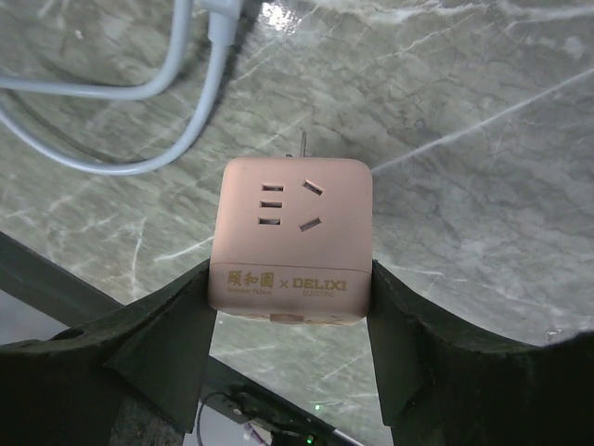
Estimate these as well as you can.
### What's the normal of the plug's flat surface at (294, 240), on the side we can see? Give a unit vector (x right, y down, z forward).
(-0.06, -0.32, -0.95)

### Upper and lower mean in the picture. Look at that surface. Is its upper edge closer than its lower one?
No

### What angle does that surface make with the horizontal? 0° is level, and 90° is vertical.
60 deg

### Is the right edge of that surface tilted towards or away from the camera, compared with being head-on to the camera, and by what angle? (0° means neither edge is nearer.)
Towards the camera by 4 deg

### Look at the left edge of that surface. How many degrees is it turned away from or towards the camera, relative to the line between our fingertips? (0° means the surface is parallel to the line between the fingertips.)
Away from the camera by 2 deg

